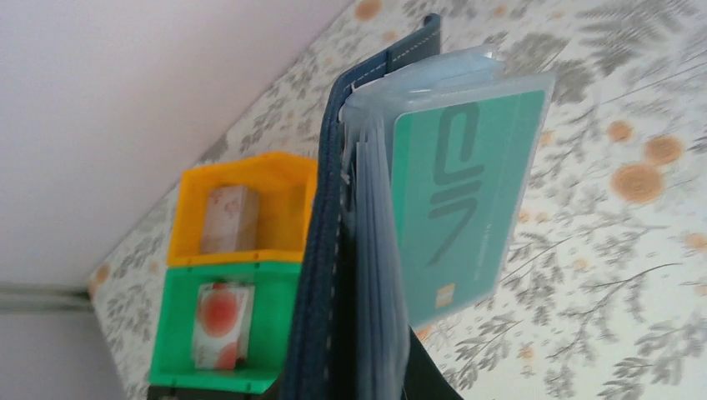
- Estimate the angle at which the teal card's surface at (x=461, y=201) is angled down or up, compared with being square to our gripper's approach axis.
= 7° down.
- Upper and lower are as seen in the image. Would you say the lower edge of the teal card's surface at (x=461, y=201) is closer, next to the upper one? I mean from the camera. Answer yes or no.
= No.
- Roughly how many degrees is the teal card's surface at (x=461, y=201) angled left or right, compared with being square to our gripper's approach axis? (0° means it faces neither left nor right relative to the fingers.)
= 28° right.
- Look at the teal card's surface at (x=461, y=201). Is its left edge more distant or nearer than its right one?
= Nearer.
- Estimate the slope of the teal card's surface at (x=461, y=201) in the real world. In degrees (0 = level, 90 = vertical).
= 67°.
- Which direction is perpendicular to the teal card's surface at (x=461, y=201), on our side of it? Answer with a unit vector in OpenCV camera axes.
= x=0.45, y=0.46, z=-0.76
